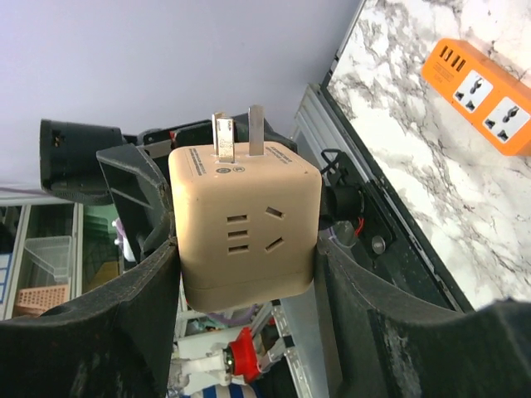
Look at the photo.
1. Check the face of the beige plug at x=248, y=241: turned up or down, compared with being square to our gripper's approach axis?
Up.
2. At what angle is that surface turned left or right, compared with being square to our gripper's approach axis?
Right by 19°.
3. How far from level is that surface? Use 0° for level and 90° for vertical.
85°.
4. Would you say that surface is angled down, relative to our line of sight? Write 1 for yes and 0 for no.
1
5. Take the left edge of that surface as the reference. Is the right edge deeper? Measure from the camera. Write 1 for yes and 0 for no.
1
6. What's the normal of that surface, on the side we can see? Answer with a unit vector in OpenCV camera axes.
(0.29, 0.38, -0.88)
